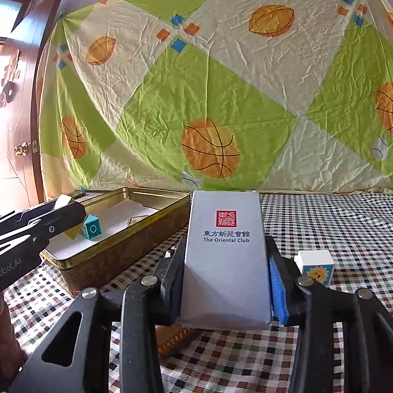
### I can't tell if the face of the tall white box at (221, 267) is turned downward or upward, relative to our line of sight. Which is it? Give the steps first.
Normal (right, down, forward): [-0.12, -0.62, -0.77]
Result: up

